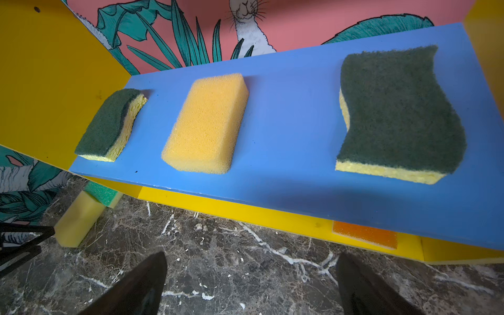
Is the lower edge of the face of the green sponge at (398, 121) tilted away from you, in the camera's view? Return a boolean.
false
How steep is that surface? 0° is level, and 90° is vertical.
2°
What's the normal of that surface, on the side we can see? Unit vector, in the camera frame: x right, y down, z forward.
x=-0.29, y=-0.46, z=-0.84
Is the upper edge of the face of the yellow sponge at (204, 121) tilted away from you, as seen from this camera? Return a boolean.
true
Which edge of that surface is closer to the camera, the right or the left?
the right edge
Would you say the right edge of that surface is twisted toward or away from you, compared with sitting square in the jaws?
toward me
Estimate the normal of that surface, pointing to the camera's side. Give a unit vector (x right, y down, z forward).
x=-0.28, y=-0.48, z=-0.83
